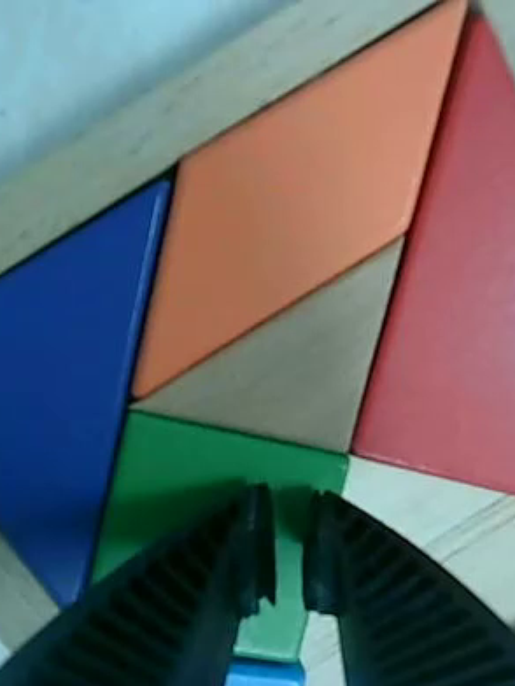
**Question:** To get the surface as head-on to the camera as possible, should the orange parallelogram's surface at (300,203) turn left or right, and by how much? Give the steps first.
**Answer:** Normal (right, down, forward): (0.15, 0.08, -0.99)
Result: turn it left by 12 degrees

